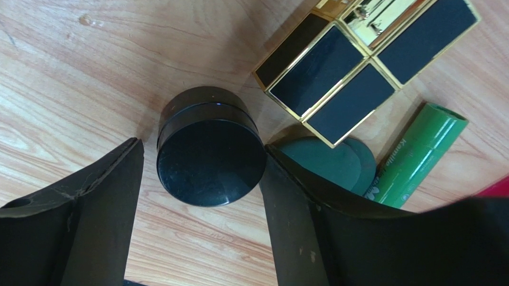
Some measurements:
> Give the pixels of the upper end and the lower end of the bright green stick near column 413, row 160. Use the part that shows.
column 450, row 110 and column 378, row 207
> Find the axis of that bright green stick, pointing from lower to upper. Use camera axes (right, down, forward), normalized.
[0.38, -0.82, -0.43]
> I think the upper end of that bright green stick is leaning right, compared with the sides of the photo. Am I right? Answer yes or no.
yes
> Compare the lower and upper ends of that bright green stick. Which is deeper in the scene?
lower
